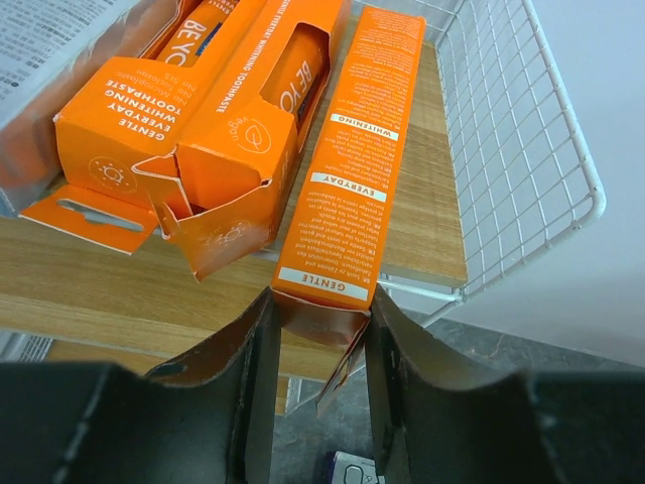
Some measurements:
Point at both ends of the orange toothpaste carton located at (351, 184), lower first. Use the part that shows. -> (310, 338) and (397, 11)
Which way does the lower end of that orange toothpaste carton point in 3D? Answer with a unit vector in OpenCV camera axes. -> (-0.24, 0.85, -0.47)
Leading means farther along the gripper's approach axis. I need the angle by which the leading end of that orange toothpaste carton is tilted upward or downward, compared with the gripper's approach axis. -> 11° up
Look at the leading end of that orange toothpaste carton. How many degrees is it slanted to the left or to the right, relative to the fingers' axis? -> 14° right
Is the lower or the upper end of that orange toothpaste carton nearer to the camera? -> lower
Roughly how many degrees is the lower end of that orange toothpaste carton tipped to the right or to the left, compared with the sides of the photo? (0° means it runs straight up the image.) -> 15° left
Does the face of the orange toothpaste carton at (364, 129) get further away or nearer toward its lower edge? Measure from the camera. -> nearer
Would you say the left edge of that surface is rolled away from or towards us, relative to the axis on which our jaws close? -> towards
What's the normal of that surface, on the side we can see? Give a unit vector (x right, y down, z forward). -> (0.12, -0.47, -0.87)
